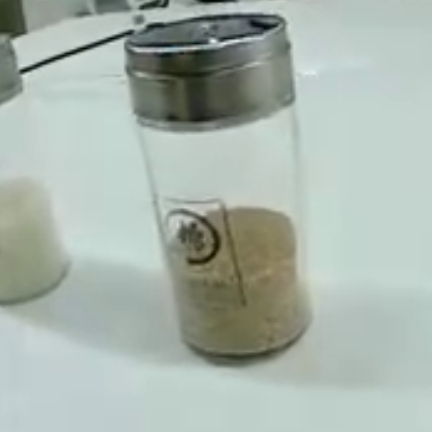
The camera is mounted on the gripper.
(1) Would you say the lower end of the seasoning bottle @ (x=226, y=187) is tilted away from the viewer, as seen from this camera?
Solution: Yes.
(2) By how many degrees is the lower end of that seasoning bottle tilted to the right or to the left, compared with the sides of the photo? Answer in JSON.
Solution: {"direction": "right", "degrees": 7}
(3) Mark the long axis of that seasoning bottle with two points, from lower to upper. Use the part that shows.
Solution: (x=248, y=359) and (x=204, y=14)
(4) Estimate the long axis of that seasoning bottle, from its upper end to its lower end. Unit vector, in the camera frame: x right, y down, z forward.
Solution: (0.12, 0.88, 0.46)
